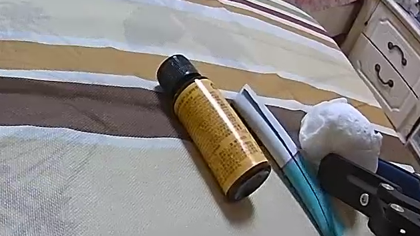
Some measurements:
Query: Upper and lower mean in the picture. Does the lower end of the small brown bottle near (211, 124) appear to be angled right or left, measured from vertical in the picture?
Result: right
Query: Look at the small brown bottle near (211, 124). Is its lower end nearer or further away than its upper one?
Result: nearer
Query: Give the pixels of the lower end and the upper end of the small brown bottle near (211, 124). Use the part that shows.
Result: (251, 193) and (166, 59)
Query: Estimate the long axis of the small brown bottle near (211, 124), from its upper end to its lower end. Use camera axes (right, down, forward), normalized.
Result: (0.52, 0.72, -0.46)
